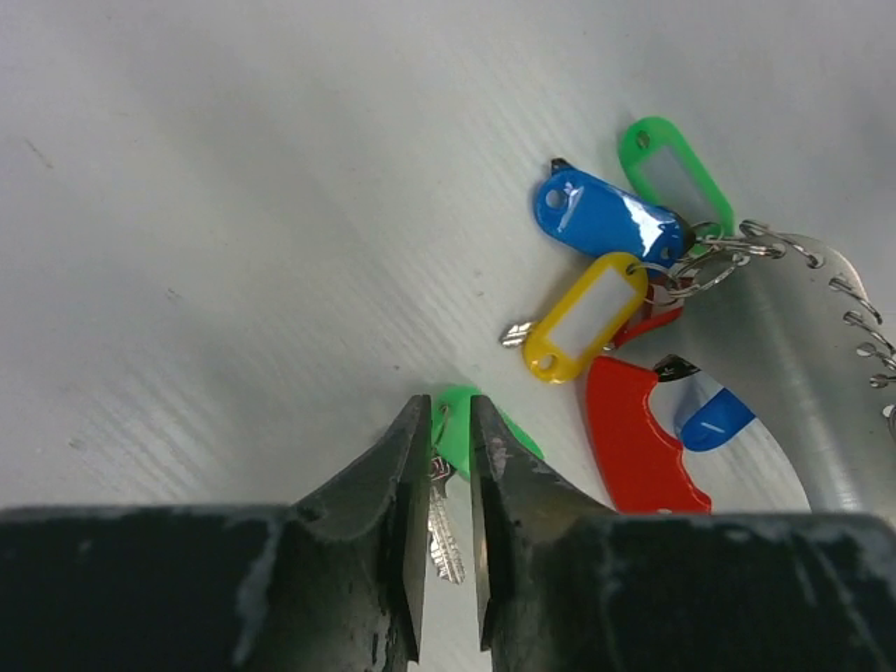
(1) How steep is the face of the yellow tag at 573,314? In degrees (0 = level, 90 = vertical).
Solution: 15°
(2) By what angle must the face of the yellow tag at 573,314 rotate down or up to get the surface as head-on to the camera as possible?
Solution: turn it 11° up
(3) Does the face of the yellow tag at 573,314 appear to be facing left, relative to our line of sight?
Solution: no
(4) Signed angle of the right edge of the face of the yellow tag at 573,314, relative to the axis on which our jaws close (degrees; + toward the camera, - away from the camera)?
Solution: -7
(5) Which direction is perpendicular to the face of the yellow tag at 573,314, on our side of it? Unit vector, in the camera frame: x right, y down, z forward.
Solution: (0.12, 0.22, -0.97)
